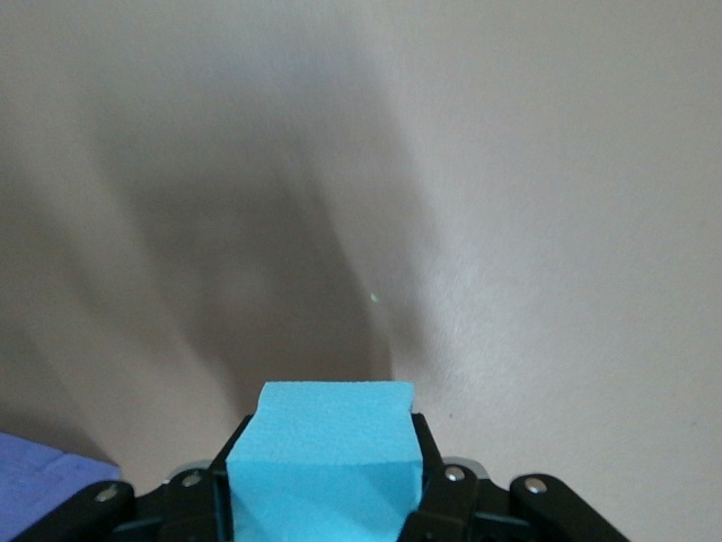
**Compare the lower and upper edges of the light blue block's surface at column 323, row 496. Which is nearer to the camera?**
upper

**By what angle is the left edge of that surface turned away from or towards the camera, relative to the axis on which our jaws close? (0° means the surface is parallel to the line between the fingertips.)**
0 deg

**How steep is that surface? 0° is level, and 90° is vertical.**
2 deg

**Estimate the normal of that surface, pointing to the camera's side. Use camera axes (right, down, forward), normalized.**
(0.01, 0.07, -1.00)

